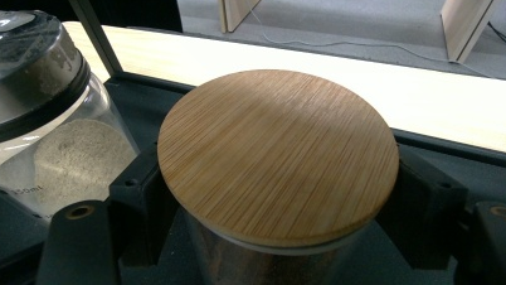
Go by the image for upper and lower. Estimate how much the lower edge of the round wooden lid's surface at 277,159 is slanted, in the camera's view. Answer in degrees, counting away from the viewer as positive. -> -38
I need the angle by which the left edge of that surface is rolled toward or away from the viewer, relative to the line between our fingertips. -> 0 degrees
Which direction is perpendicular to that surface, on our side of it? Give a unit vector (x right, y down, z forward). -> x=0.02, y=-0.66, z=-0.75
